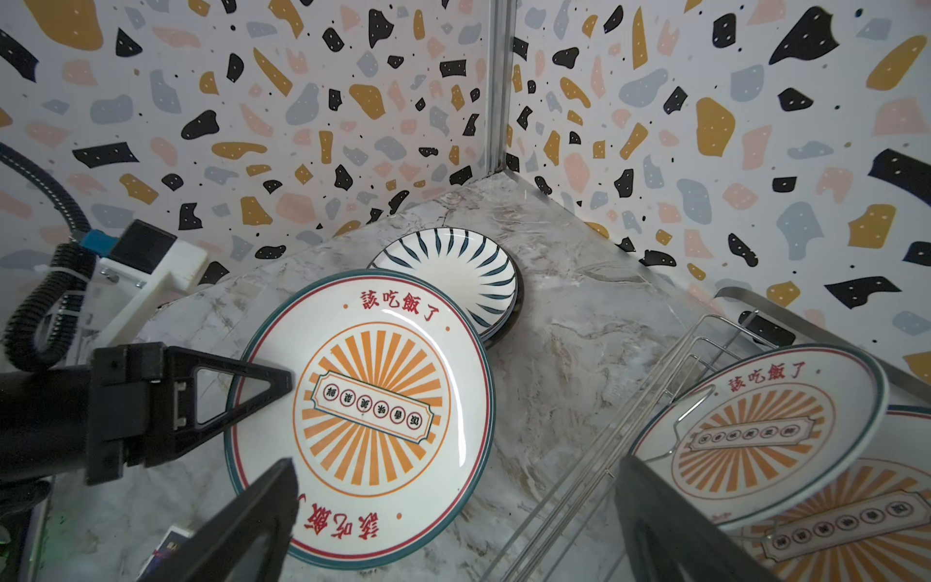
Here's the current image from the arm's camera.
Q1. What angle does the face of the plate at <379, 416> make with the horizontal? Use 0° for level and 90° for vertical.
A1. 26 degrees

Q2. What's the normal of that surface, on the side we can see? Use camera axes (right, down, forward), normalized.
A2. x=0.08, y=-0.30, z=-0.95

